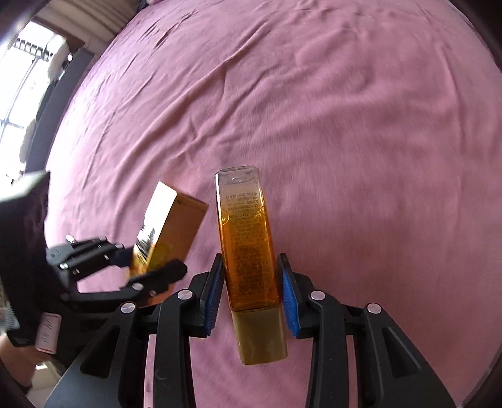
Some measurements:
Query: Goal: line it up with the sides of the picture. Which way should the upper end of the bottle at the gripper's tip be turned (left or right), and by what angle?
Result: turn it right by 9°
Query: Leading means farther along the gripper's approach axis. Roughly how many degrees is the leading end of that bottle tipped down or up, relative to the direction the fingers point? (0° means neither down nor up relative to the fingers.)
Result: up by 57°
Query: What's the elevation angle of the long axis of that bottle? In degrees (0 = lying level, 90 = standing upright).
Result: 8°
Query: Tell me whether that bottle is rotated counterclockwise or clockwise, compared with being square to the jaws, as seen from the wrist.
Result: counterclockwise
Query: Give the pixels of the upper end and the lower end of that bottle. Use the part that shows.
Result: (235, 167) and (265, 362)
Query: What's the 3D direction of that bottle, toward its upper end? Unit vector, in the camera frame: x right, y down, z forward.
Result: x=-0.15, y=-0.93, z=0.33
